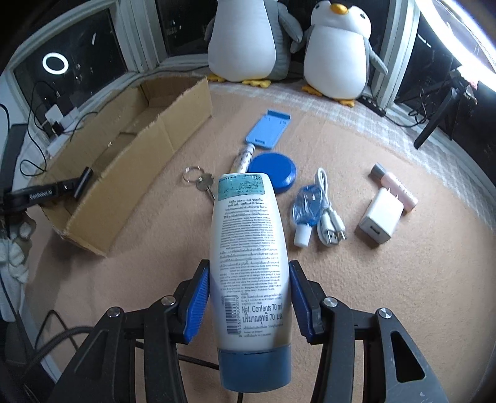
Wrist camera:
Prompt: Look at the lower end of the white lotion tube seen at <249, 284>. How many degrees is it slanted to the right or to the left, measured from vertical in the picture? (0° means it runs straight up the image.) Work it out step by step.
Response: Ends: lower <256, 392>; upper <244, 172>
Result: right by 3 deg

